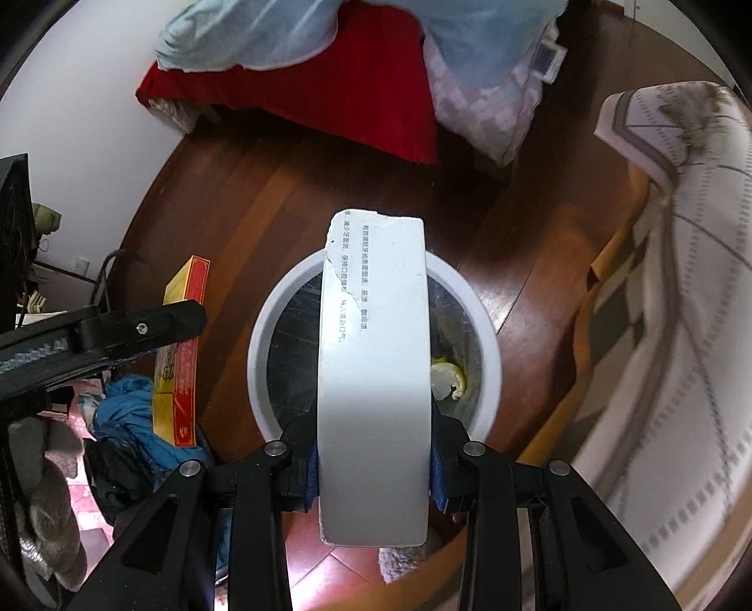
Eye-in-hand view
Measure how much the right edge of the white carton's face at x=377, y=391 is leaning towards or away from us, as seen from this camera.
1 degree away
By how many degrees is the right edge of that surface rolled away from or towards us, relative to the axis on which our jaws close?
0 degrees
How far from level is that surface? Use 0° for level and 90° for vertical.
21 degrees
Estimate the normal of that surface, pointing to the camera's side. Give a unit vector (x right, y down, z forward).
x=0.02, y=-0.28, z=-0.96
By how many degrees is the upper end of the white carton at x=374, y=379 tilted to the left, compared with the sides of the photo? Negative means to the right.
0
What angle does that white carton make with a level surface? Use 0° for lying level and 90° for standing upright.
3 degrees
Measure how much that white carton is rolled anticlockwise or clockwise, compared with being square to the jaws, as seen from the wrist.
0 degrees
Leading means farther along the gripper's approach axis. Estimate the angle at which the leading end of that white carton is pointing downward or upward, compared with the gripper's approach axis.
62 degrees up
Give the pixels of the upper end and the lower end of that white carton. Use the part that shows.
x=374, y=209 and x=374, y=547
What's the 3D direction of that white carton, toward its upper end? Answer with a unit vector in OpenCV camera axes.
x=0.00, y=-0.96, z=0.28
